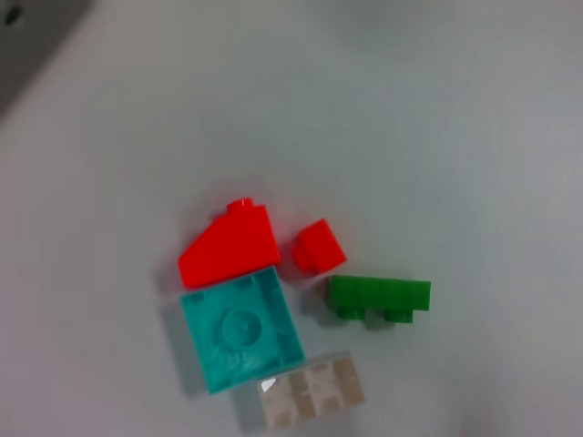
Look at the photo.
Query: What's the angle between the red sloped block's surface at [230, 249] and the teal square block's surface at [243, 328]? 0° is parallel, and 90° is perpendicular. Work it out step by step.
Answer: Normal (right, down, forward): x=0.02, y=-0.16, z=-0.99
Other normal: x=0.07, y=-0.15, z=-0.99
Result: 3 degrees.
